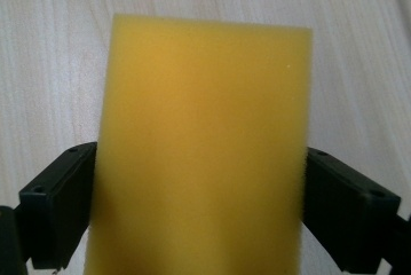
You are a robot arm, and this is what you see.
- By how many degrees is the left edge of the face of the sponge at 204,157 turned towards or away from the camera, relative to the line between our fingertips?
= away from the camera by 1°
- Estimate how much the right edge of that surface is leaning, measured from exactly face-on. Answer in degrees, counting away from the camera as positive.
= 7
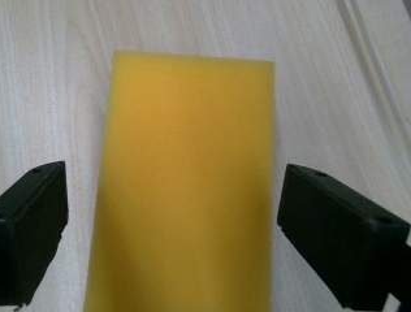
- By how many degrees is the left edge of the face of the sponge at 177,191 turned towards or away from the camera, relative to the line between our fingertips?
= away from the camera by 2°
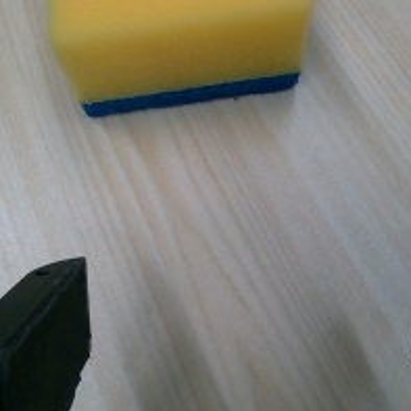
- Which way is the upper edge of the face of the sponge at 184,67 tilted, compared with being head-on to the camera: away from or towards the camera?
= towards the camera
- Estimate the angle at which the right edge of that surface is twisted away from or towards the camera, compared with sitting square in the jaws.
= away from the camera by 8°
